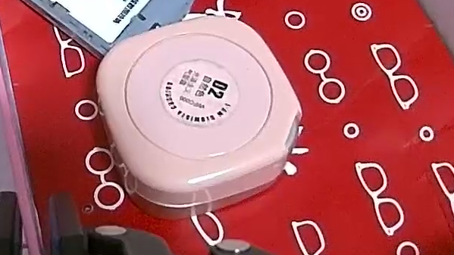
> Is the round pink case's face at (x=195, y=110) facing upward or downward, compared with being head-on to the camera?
Up
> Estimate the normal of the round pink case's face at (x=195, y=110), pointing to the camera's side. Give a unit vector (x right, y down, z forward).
x=0.13, y=-0.48, z=-0.87
